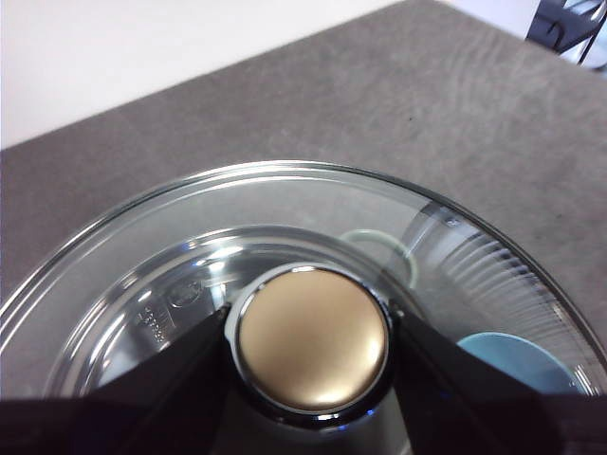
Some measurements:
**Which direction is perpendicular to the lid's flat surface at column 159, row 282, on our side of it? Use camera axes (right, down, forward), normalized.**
[0.17, -0.35, -0.92]

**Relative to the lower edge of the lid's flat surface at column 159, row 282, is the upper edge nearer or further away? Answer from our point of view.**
Further away

